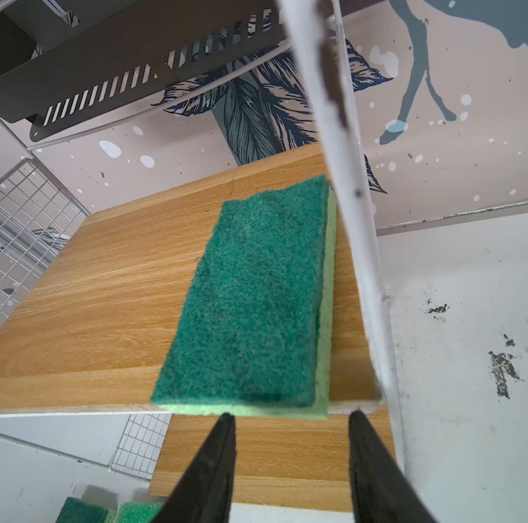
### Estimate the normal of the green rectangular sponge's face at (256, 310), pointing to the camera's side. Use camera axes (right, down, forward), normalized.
(-0.42, -0.62, -0.67)

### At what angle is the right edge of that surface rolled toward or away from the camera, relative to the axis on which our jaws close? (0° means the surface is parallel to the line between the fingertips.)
toward the camera by 21°

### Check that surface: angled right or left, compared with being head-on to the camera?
left

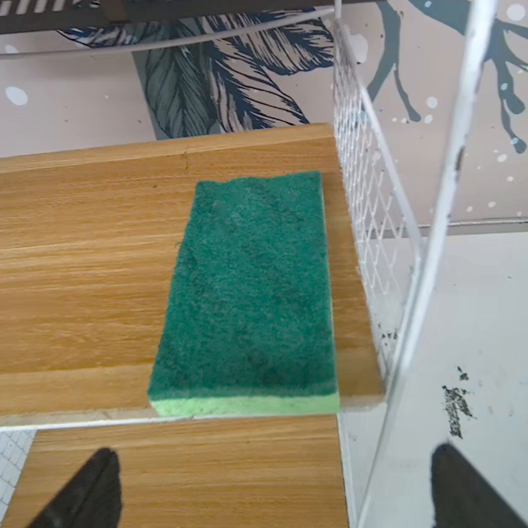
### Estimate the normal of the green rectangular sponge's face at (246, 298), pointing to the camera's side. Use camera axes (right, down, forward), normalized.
(-0.12, -0.65, -0.75)

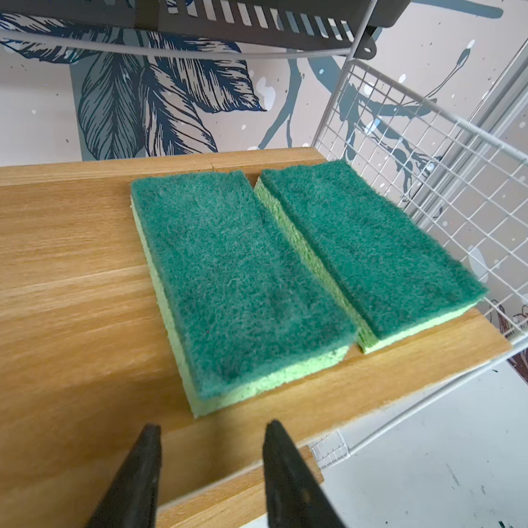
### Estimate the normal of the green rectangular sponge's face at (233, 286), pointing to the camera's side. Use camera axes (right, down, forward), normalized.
(0.23, -0.67, -0.71)

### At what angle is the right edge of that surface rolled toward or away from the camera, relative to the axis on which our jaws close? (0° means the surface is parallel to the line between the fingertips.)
away from the camera by 6°

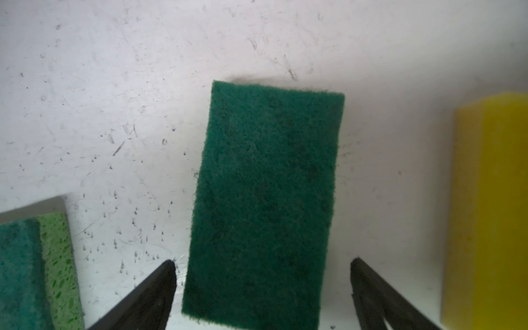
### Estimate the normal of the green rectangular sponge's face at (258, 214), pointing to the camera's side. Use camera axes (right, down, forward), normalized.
(-0.10, -0.05, -0.99)

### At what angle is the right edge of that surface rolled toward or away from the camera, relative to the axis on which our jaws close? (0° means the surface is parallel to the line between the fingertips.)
toward the camera by 6°

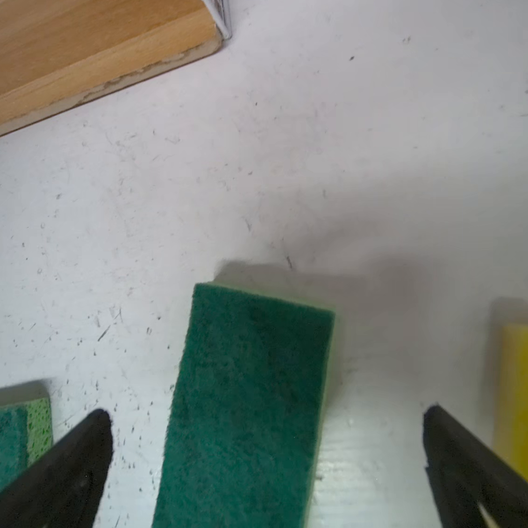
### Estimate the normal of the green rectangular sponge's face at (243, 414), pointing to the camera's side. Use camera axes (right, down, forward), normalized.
(-0.30, -0.09, -0.95)

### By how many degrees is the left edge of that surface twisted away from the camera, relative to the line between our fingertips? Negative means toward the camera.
17

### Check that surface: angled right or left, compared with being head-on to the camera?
left

